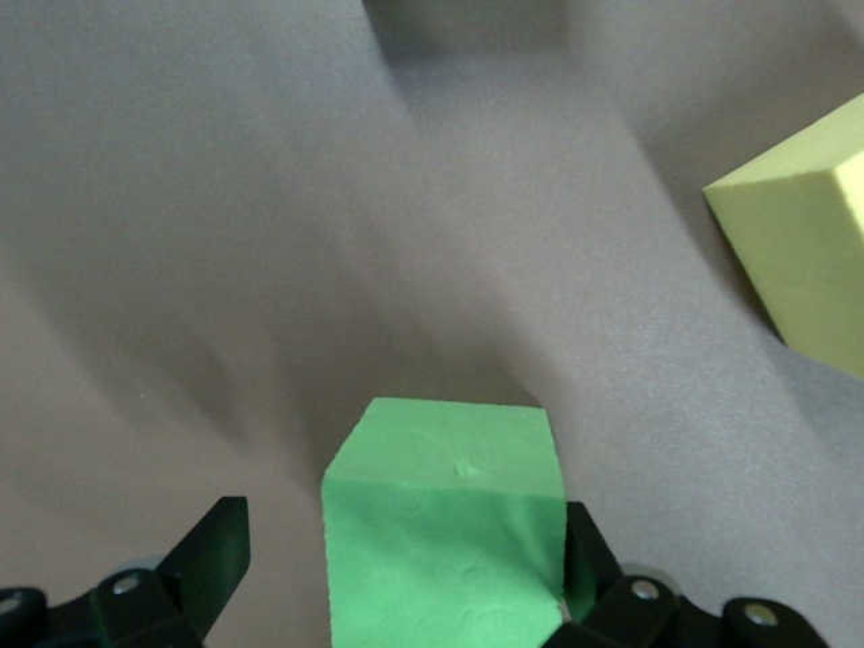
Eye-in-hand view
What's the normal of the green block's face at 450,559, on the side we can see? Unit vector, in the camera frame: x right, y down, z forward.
(-0.08, 0.15, -0.98)
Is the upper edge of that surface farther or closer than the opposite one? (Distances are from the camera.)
Closer
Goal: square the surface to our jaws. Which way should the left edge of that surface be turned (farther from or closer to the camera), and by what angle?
Turn it 4° closer to the camera
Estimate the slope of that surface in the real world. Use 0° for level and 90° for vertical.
2°
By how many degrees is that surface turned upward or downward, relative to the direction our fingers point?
4° down
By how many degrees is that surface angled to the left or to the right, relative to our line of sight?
3° left
